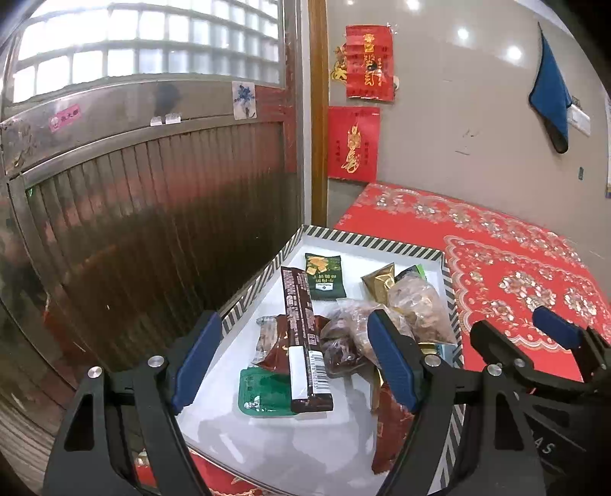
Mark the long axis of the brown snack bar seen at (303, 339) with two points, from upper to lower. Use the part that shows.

(293, 265) and (313, 413)

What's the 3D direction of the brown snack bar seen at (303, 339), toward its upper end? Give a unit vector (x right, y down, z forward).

x=-0.12, y=-0.53, z=0.84

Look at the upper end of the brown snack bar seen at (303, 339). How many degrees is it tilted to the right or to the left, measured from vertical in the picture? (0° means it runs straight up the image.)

To the left by 8°.

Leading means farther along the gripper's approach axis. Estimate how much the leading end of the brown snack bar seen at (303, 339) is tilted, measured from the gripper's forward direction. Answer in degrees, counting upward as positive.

17

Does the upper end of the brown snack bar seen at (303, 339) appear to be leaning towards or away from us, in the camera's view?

Away from us.

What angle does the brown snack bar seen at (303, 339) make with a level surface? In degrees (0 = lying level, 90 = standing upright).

0°.

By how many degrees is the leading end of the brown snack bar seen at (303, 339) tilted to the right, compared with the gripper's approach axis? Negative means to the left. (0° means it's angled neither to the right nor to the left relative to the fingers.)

-5

